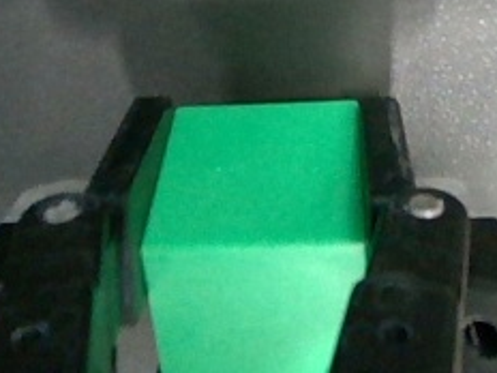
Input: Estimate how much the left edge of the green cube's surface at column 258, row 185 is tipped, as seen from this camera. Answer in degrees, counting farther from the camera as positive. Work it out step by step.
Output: Normal (right, down, forward): (-0.10, -0.71, -0.70)
Result: 8
